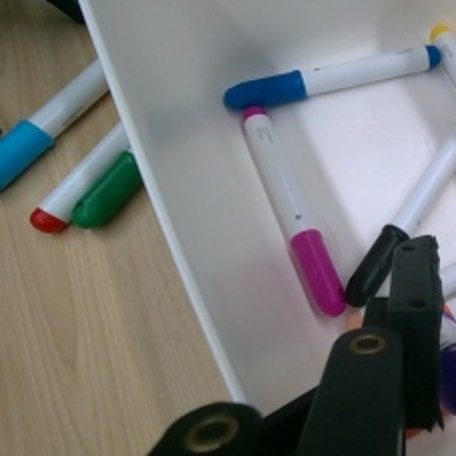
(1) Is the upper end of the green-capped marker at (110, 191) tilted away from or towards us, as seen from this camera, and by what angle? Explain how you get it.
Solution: Ends: upper (139, 158); lower (80, 227)
Axis, lower to upper (right, down, forward): x=0.54, y=-0.83, z=0.14
Result: 5 deg away
